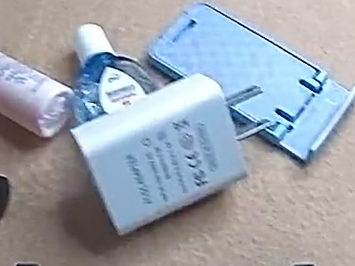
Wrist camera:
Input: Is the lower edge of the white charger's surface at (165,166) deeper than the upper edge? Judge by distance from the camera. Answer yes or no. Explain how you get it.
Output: Normal (right, down, forward): (0.31, 0.26, -0.91)
Result: Yes
